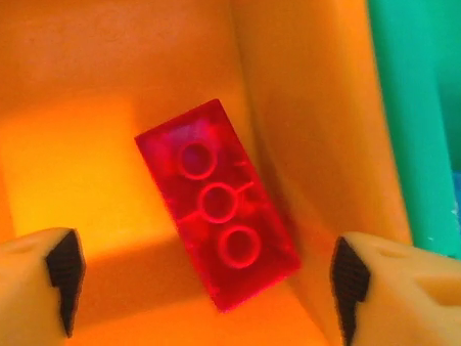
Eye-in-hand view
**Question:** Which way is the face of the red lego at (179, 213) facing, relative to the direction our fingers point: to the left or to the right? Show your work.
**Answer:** Normal (right, down, forward): x=0.25, y=0.16, z=-0.96
Fingers: x=-0.05, y=-0.58, z=0.81
Result: right

